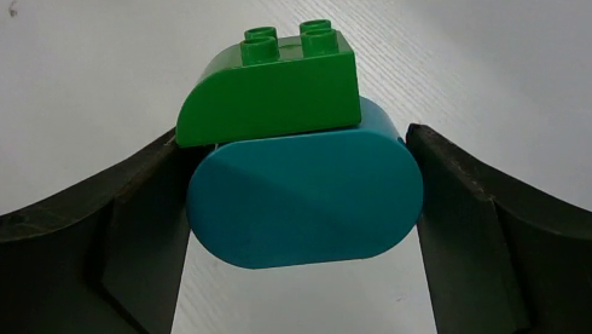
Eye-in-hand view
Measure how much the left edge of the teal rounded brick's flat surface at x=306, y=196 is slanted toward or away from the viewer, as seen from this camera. toward by 2°
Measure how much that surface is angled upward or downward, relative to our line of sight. down by 29°
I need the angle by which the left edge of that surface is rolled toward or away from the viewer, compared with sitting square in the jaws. toward by 2°
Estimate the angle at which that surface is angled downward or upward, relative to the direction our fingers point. up by 35°
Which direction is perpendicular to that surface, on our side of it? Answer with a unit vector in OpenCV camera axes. [0.01, 0.43, -0.90]
